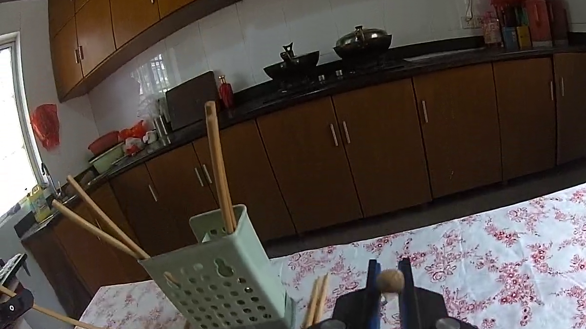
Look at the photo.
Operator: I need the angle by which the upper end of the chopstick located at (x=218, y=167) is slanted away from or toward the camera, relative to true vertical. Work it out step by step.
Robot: Ends: upper (x=209, y=101); lower (x=233, y=232)
Axis, lower to upper (right, down, forward): x=0.00, y=-0.80, z=-0.60
Up: x=-0.31, y=-0.90, z=-0.30
Result: Toward the camera by 24°
